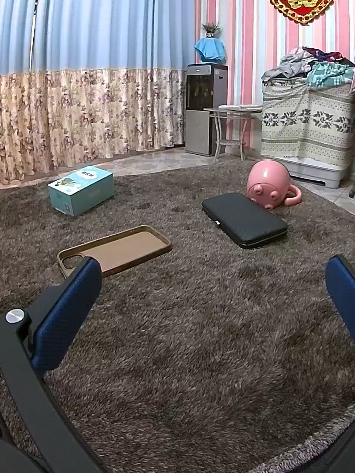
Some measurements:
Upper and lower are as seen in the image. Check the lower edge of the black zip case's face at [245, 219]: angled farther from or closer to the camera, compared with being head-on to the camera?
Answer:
closer
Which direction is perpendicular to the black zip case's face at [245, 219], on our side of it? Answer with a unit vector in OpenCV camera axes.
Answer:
[-0.11, -0.83, -0.54]
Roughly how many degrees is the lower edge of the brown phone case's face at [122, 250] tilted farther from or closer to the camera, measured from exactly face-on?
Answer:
58° closer
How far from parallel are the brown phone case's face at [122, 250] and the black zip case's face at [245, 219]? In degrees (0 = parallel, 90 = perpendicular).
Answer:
6°
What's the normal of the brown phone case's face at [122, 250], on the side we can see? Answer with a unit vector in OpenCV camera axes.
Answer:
[-0.03, -0.87, -0.50]
